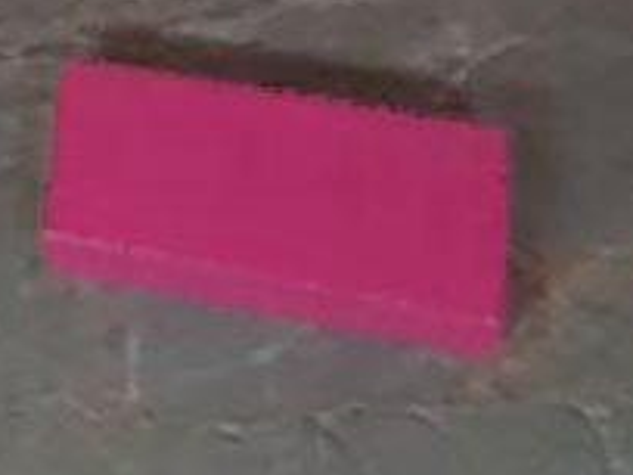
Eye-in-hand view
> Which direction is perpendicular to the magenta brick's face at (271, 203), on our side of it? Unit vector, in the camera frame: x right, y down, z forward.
x=0.08, y=-0.35, z=-0.93
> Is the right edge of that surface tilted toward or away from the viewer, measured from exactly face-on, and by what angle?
4° away from the viewer
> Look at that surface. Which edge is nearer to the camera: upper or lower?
the lower edge
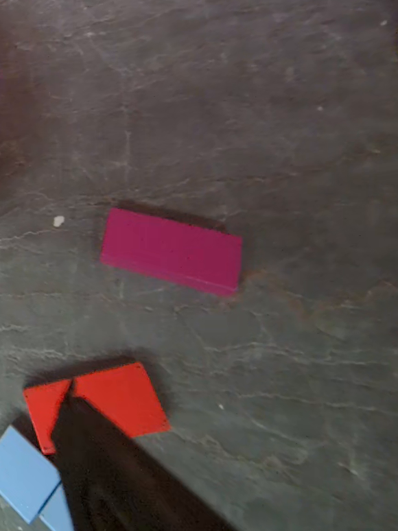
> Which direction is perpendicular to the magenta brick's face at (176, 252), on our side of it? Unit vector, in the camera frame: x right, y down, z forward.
x=0.25, y=-0.27, z=-0.93
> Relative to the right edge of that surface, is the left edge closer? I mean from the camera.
yes
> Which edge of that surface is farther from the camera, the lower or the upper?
the upper edge
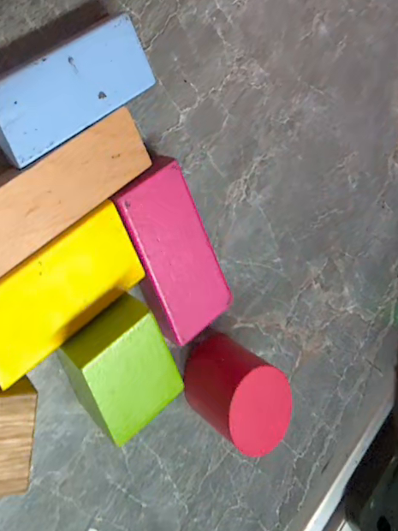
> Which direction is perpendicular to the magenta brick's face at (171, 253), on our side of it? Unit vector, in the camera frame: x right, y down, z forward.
x=0.55, y=0.22, z=-0.81
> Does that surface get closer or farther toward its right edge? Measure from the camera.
farther
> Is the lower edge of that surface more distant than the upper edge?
yes
